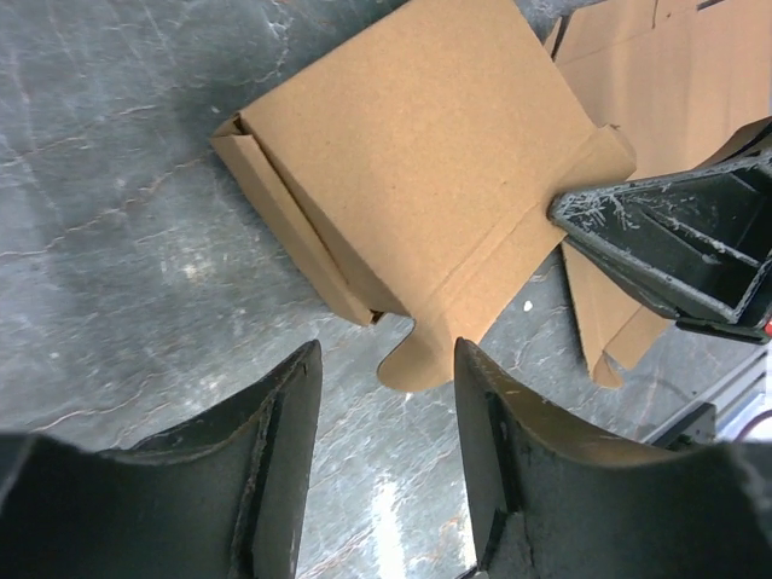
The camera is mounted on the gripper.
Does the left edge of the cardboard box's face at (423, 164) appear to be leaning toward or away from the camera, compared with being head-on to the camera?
Toward

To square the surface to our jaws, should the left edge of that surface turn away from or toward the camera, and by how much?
Turn it 26° away from the camera

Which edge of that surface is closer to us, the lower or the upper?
Lower

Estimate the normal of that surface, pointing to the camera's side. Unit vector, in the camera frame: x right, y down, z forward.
x=0.42, y=-0.07, z=-0.90

